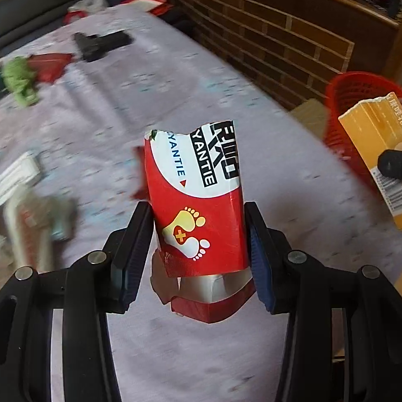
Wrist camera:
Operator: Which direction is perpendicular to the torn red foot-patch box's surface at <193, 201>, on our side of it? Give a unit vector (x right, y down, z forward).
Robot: x=-0.33, y=0.11, z=-0.94
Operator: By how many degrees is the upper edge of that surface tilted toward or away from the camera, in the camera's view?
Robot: toward by 7°
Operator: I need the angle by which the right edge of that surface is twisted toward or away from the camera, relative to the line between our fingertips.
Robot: toward by 21°
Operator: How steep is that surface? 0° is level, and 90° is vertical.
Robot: 36°
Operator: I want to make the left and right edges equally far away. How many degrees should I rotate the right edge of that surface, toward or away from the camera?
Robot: turn it away from the camera by 21°
